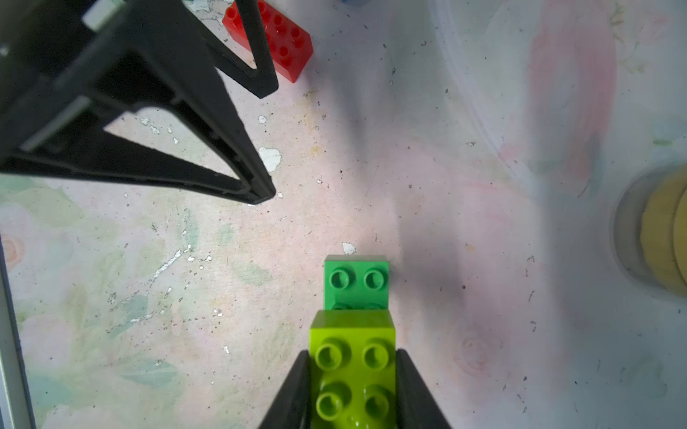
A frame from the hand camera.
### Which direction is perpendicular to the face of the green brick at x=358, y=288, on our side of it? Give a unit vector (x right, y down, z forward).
[-0.08, -0.10, -0.99]

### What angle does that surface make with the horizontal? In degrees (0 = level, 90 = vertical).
7 deg

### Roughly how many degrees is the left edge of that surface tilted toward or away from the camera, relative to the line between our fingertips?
4 deg away from the camera

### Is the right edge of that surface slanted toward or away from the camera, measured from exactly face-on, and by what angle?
1 deg toward the camera

